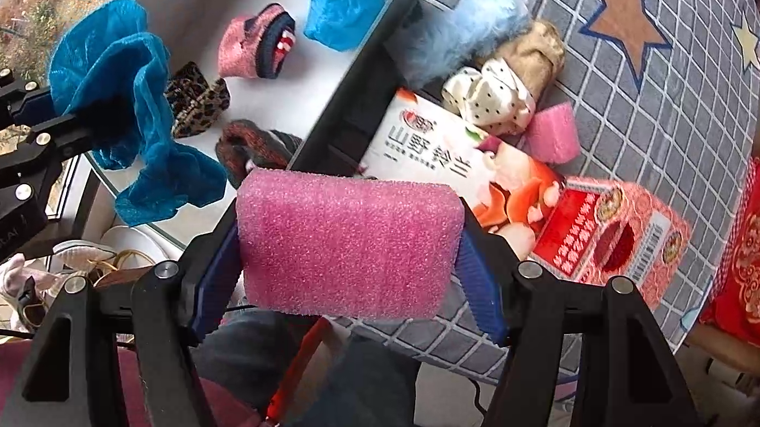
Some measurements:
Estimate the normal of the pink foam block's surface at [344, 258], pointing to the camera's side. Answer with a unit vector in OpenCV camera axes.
(0.04, 0.35, -0.94)
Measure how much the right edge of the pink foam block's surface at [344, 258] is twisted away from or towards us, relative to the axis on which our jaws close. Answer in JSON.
{"direction": "towards", "degrees": 3}
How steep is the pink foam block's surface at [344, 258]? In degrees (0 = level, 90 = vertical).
10 deg
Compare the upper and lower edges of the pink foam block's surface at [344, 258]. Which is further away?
The lower edge
